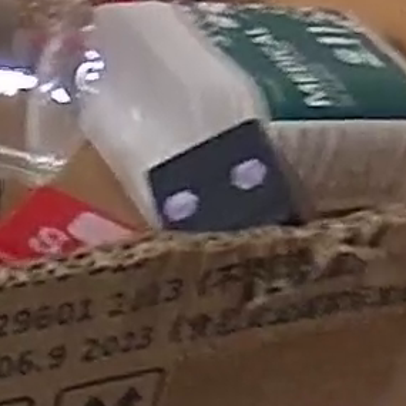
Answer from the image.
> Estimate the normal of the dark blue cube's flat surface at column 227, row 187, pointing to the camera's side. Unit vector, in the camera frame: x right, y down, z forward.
[-0.41, -0.53, -0.74]
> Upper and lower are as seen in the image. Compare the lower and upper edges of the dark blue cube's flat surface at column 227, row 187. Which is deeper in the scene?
Upper.
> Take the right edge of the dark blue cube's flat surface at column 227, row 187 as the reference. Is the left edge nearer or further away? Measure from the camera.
Further away.
